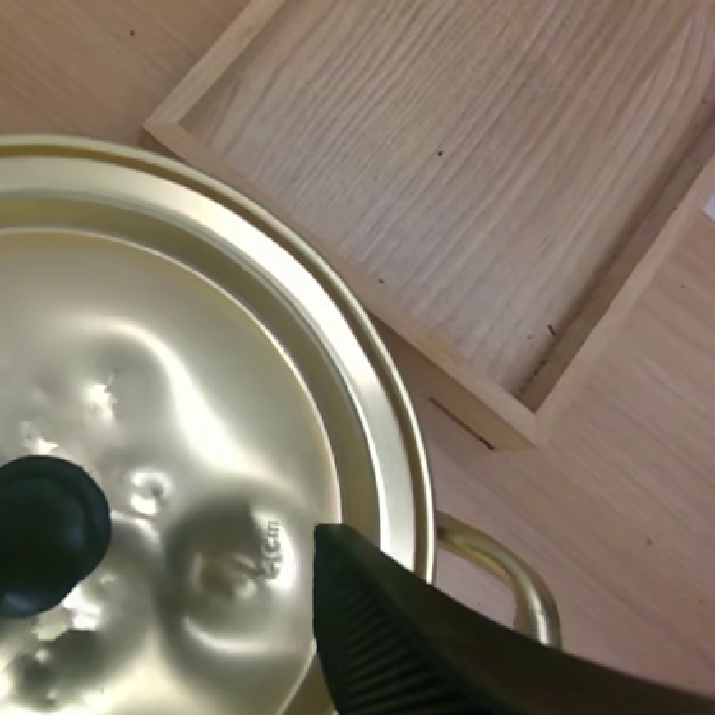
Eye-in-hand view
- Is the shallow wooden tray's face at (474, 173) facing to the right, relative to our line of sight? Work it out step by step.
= Normal (right, down, forward): x=0.36, y=-0.13, z=-0.92
Result: yes
